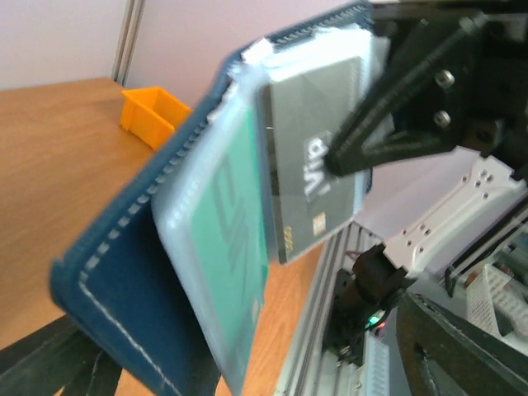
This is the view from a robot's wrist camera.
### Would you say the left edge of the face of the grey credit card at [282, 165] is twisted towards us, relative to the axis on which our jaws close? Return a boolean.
True

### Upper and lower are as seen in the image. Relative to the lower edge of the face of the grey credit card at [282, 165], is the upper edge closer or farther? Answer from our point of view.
Closer.

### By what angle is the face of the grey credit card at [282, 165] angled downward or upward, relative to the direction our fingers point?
Down by 1°.

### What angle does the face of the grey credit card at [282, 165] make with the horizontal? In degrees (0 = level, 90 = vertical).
67°.

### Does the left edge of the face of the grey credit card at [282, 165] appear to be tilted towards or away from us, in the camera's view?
Towards.

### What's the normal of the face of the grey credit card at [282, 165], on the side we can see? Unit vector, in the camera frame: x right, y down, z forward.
(0.66, 0.35, -0.67)

